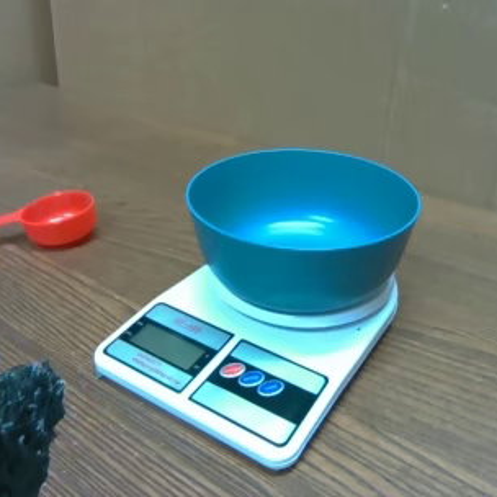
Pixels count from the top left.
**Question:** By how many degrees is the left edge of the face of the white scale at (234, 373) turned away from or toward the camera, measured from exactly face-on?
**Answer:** away by 6 degrees

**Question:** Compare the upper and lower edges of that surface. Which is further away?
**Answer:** upper

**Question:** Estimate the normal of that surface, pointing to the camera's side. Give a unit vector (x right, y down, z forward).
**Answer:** [-0.06, -0.81, -0.59]

